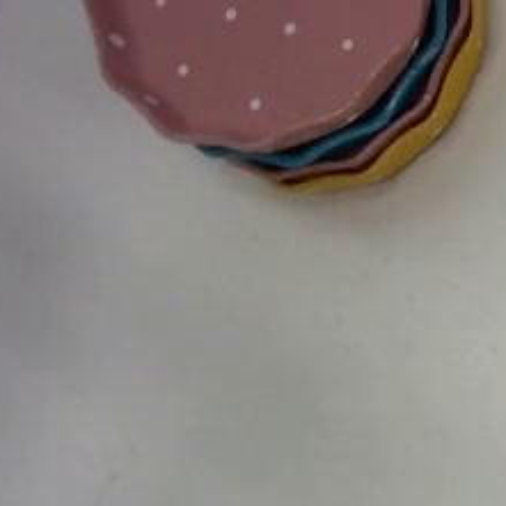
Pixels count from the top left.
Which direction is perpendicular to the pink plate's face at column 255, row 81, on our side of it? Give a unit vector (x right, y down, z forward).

x=-0.57, y=-0.29, z=-0.77

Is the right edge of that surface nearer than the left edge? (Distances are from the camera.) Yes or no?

yes

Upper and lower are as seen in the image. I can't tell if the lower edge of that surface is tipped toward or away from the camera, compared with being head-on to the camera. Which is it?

toward

